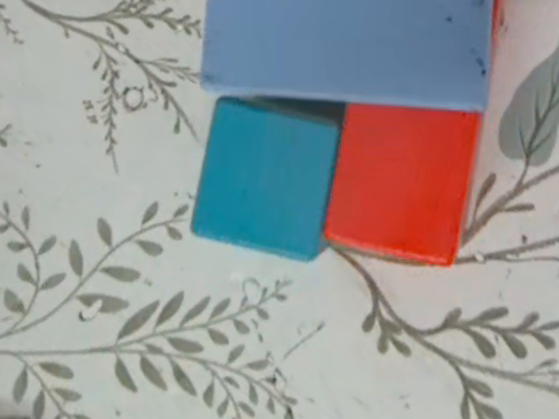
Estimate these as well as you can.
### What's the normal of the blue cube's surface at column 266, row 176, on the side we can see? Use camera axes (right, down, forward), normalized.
x=-0.28, y=0.11, z=-0.95

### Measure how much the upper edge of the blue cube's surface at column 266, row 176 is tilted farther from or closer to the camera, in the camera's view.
closer to the camera by 5°

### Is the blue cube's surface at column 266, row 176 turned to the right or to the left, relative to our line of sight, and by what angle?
to the left by 17°

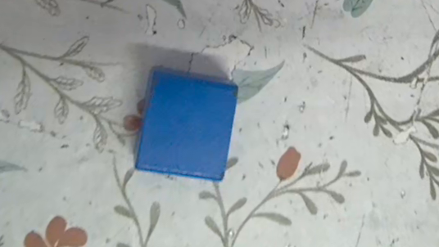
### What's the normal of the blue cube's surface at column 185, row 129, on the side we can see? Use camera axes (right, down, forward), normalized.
x=0.16, y=0.22, z=-0.96

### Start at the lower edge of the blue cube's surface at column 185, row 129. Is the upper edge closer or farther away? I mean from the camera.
closer

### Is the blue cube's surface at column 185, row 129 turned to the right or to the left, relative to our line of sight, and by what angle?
to the right by 6°

